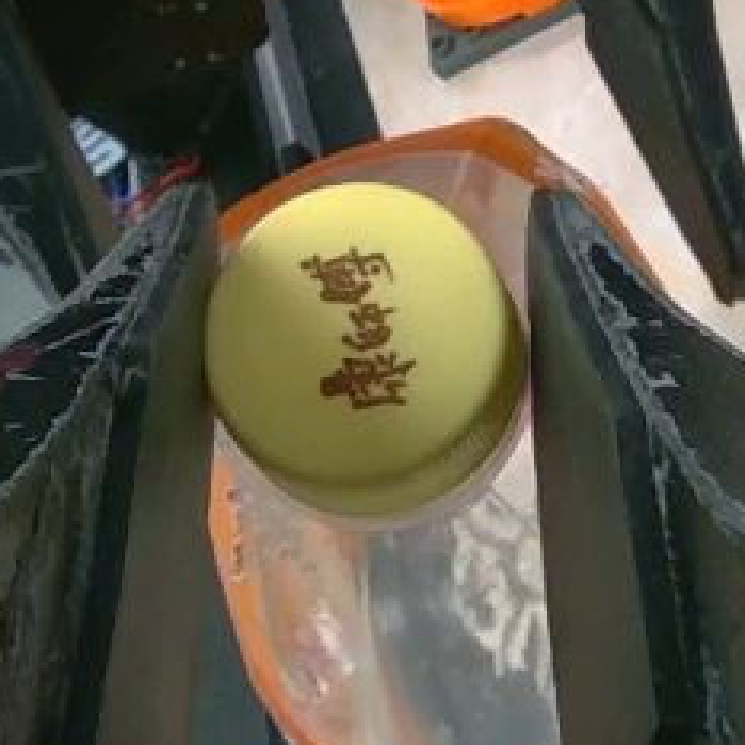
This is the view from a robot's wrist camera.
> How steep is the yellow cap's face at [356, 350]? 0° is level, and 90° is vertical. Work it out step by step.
Normal (right, down, forward): (-0.12, -0.16, -0.98)
Up: (-0.60, -0.32, -0.74)
Result: 32°
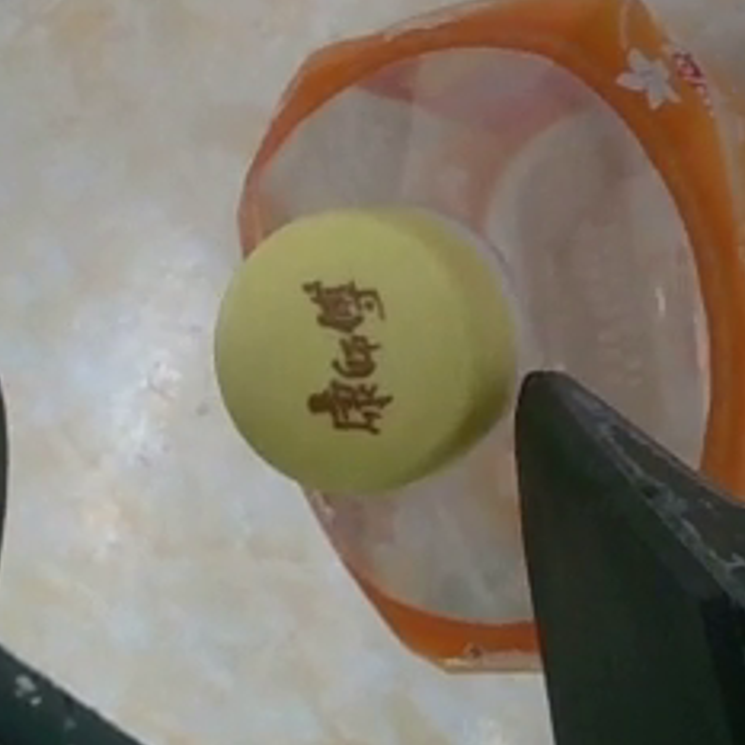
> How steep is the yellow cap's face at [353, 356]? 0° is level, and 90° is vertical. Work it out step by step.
Normal (right, down, forward): (-0.17, 0.07, -0.98)
Up: (-0.40, 0.08, -0.91)
Result: 14°
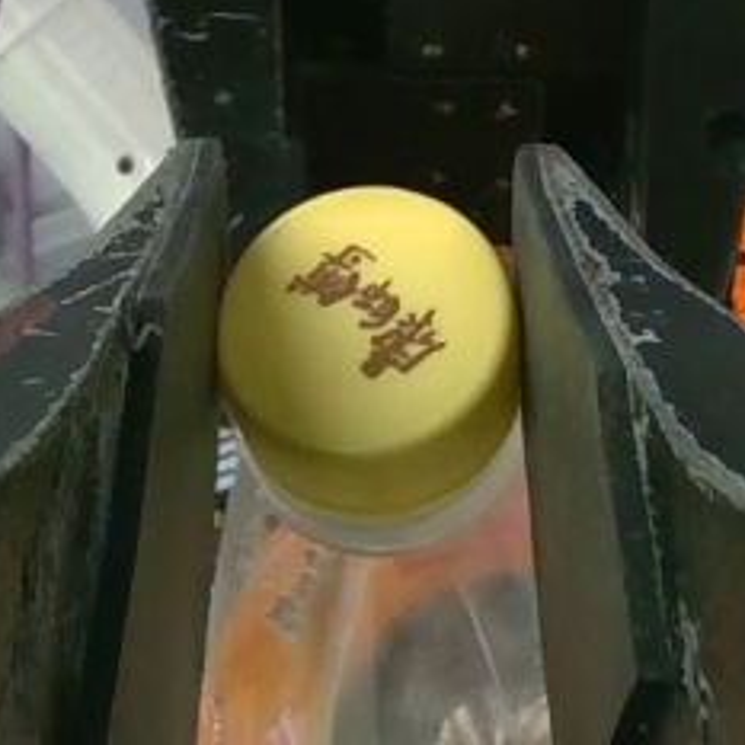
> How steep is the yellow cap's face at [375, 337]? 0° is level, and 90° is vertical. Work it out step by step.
Normal (right, down, forward): (-0.07, -0.32, -0.95)
Up: (-0.40, -0.65, -0.64)
Result: 32°
